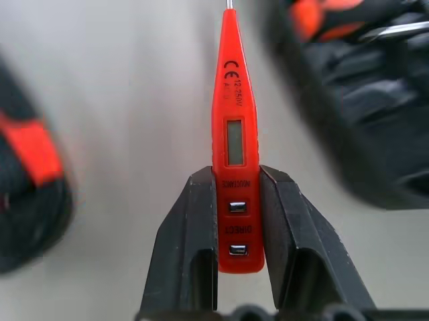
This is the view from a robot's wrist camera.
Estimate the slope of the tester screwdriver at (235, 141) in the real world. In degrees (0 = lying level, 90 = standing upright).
7°
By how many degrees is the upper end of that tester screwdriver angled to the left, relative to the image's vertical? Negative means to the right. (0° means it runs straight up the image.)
4
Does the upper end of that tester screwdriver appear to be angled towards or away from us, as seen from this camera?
Away from us
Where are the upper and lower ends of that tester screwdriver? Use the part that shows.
(226, 0) and (244, 273)
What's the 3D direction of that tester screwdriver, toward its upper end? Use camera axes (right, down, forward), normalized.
[-0.05, -0.99, 0.16]
